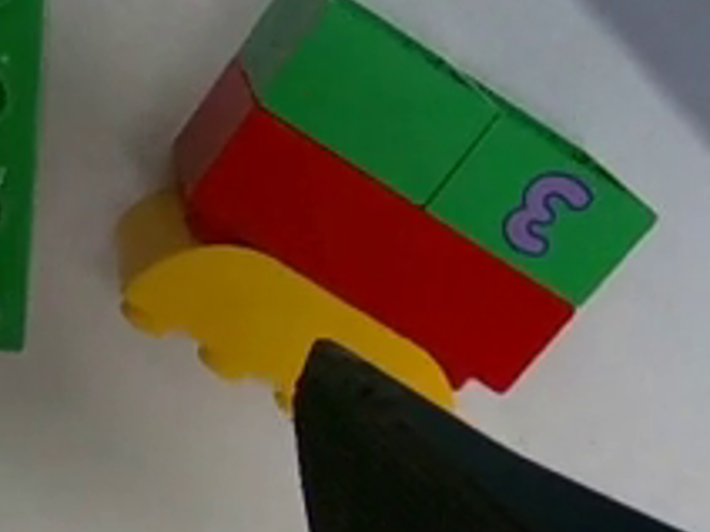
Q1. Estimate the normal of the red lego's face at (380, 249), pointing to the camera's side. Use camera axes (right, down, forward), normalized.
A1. (0.17, 0.39, -0.90)

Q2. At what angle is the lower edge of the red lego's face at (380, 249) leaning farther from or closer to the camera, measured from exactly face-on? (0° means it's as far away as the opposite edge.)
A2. farther from the camera by 23°

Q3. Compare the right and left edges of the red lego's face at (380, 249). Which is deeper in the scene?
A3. the right edge

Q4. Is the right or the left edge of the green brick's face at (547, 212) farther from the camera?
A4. the right edge

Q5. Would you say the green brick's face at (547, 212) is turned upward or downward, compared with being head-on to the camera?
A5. downward

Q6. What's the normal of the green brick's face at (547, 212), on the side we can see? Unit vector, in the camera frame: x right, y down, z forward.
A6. (0.19, 0.35, -0.92)

